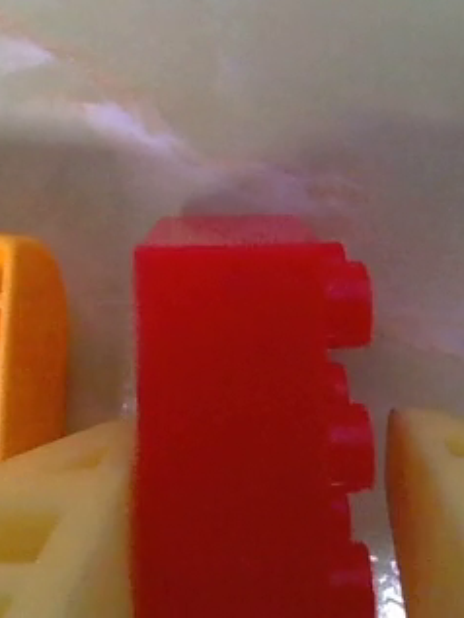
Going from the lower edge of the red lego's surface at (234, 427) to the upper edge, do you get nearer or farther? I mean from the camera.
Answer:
Nearer
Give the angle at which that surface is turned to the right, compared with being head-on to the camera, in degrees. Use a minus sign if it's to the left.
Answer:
-2
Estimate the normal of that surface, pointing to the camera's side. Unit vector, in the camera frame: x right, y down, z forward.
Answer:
(-0.04, 0.11, -0.99)
